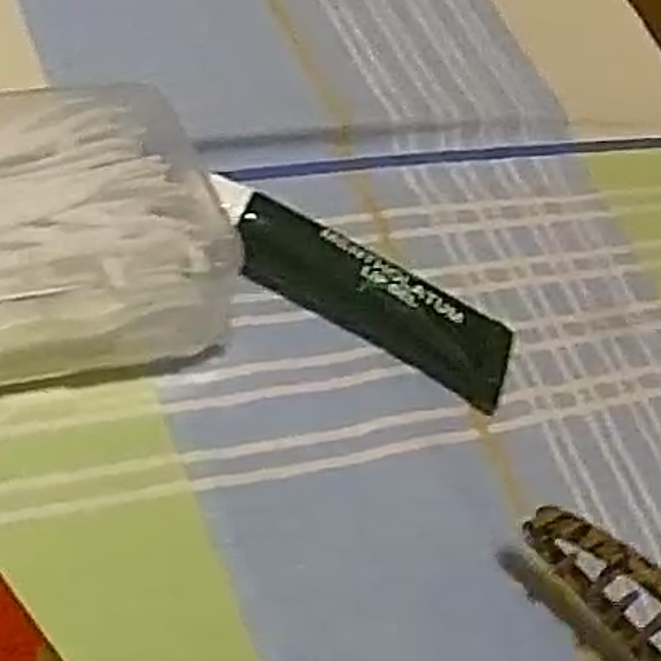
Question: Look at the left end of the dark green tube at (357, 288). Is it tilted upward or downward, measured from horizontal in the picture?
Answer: up

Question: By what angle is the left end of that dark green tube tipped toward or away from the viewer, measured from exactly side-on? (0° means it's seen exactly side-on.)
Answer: toward by 8 deg

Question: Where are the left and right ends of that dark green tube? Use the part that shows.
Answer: (198, 197) and (512, 383)

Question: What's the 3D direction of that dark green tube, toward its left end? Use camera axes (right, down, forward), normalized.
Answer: (-0.86, -0.49, -0.14)

